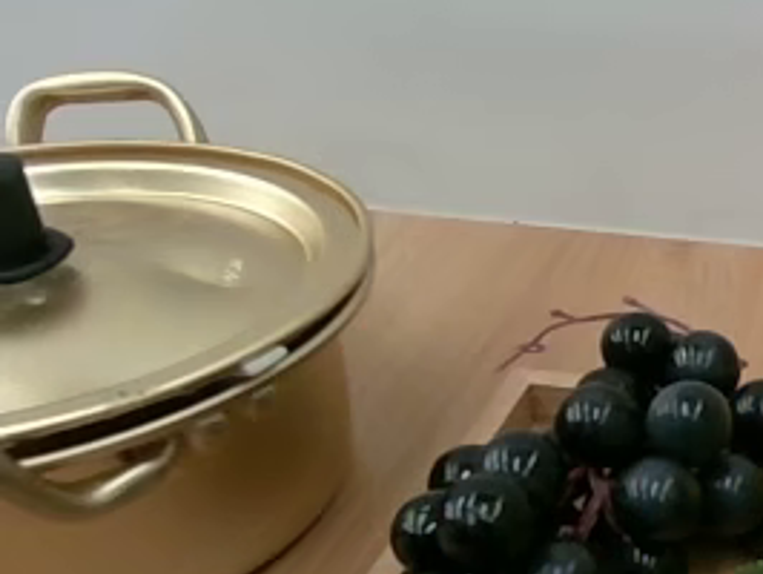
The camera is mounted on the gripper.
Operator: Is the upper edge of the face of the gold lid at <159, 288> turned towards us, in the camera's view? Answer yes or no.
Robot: No.
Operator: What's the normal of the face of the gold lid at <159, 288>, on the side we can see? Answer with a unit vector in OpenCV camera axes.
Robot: [-0.06, -0.89, -0.44]
